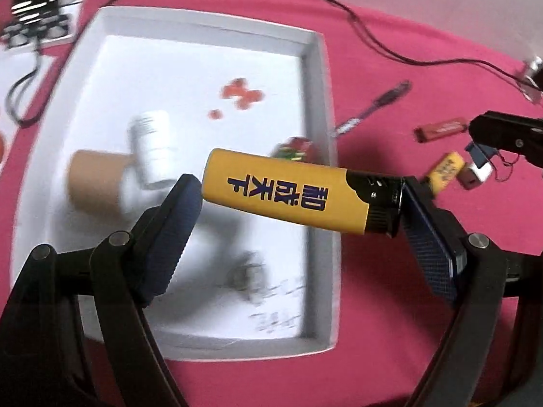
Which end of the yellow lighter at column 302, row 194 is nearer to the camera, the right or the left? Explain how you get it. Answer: Ends: left column 203, row 174; right column 401, row 207
Axis, right to left (right, down, forward): (-0.95, -0.19, 0.27)
Result: Right.
